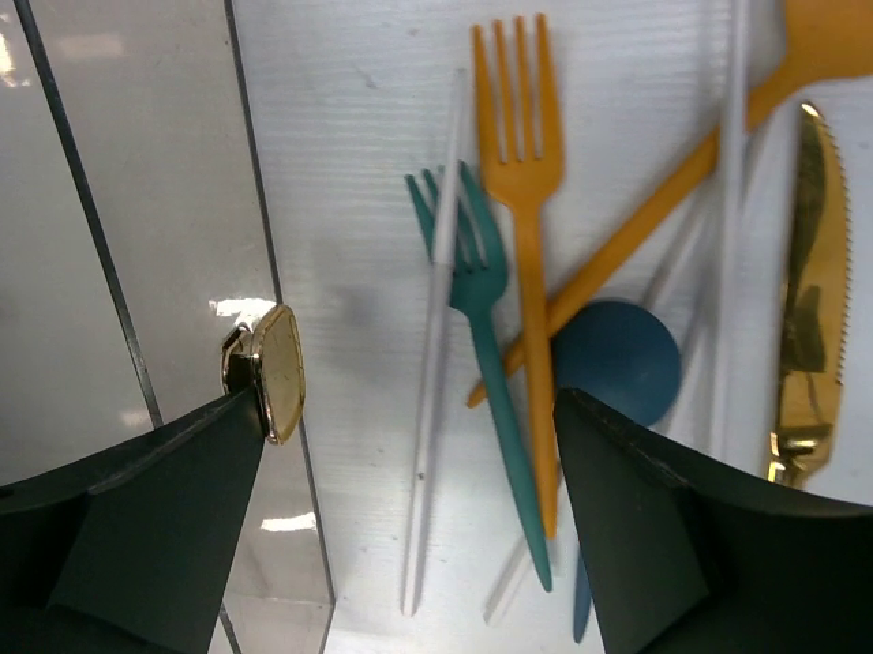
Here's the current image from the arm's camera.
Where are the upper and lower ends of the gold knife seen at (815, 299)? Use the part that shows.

(830, 99) and (801, 489)

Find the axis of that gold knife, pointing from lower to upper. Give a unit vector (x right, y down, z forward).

[-0.25, -0.87, -0.43]

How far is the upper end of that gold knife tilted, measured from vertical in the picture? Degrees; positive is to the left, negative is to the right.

-4

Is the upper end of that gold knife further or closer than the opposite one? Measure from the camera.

Closer

